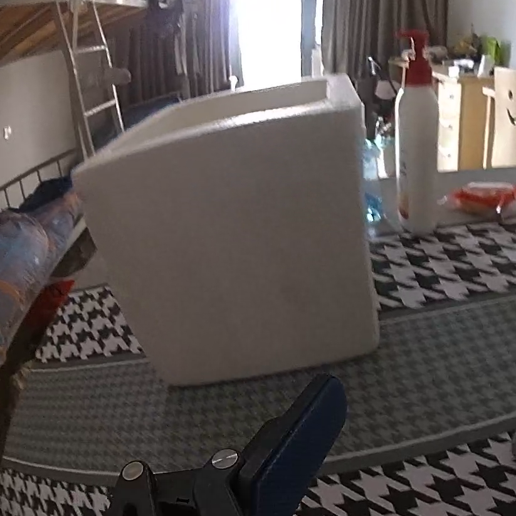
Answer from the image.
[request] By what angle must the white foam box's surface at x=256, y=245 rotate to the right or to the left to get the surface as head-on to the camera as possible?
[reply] Turn it 7° right
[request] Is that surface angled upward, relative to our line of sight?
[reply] No
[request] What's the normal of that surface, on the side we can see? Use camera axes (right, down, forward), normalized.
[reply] [-0.10, 0.52, -0.85]
